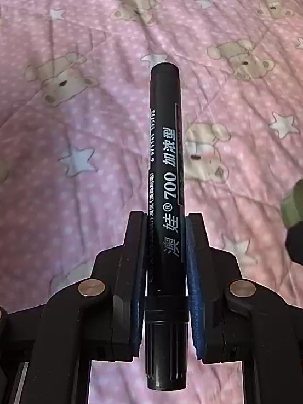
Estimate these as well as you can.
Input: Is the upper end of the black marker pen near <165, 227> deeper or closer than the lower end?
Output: deeper
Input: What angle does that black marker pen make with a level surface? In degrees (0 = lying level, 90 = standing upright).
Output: 2°
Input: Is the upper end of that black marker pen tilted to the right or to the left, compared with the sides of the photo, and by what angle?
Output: to the left by 1°
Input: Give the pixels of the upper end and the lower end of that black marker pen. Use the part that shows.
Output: <163, 62> and <167, 391>
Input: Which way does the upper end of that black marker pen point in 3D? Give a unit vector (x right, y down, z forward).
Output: x=0.00, y=-0.93, z=0.36
